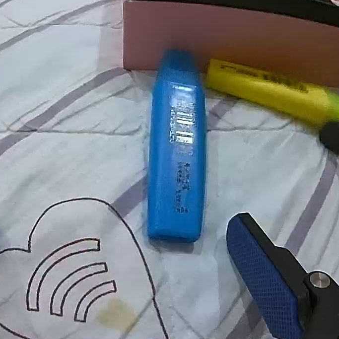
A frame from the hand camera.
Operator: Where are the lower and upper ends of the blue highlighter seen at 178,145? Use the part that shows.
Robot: 173,241 and 178,50
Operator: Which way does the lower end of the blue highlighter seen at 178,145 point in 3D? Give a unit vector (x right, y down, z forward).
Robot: (-0.04, 0.87, -0.49)
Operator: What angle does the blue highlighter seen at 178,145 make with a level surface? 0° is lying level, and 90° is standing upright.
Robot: 3 degrees
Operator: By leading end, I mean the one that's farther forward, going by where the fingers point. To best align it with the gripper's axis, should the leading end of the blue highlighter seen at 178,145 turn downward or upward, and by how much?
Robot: turn it down by 39 degrees
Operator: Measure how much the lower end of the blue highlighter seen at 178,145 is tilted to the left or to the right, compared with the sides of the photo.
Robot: left by 1 degree
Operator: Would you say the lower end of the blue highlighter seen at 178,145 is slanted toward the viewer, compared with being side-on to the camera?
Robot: yep
